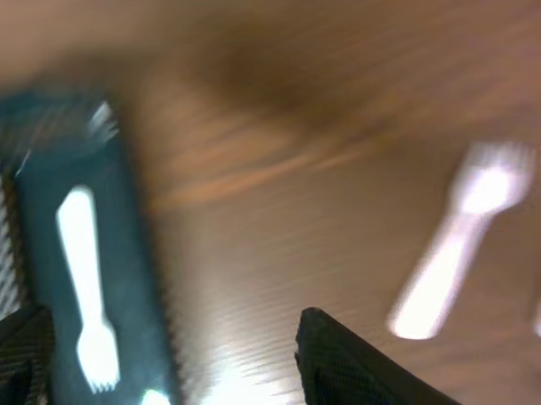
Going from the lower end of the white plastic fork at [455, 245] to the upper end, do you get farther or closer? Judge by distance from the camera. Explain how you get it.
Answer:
Ends: upper [511, 141]; lower [405, 340]
Axis, lower to upper (right, down, forward): (0.45, -0.89, 0.10)
Result: Farther.
